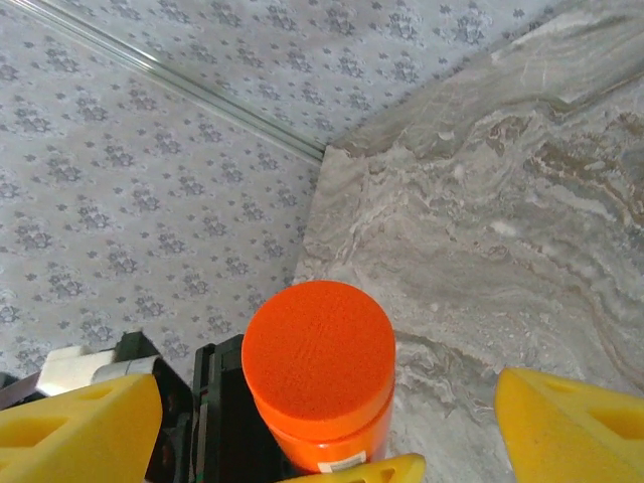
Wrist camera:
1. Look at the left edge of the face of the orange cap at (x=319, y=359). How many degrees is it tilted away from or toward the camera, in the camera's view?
away from the camera by 6°
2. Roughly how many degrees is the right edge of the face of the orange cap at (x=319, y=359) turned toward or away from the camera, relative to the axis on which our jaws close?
toward the camera by 4°
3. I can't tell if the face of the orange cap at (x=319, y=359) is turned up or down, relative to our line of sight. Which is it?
up
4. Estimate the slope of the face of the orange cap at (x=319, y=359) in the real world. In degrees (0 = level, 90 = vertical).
49°
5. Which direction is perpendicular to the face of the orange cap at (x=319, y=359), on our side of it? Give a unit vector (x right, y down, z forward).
(-0.09, -0.60, -0.80)
